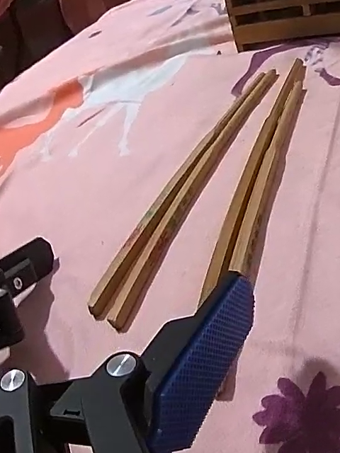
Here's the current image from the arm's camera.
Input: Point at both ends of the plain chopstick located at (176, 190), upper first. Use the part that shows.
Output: (274, 73) and (92, 314)
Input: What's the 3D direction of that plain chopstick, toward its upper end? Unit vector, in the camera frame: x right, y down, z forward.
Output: [0.52, -0.70, 0.49]
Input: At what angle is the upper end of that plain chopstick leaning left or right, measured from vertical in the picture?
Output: right by 37 deg
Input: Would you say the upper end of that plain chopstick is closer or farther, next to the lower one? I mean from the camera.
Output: farther
